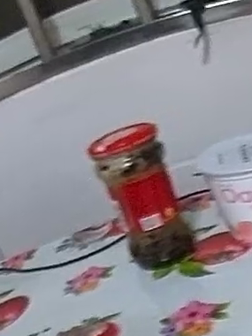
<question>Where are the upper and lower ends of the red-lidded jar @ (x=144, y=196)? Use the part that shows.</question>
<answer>(x=118, y=128) and (x=169, y=264)</answer>
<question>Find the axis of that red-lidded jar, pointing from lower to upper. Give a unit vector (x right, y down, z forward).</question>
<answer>x=-0.34, y=-0.90, z=-0.27</answer>
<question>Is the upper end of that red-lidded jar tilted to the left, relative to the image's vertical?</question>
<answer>Yep.</answer>
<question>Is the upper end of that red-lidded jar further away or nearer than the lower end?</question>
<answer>Nearer.</answer>
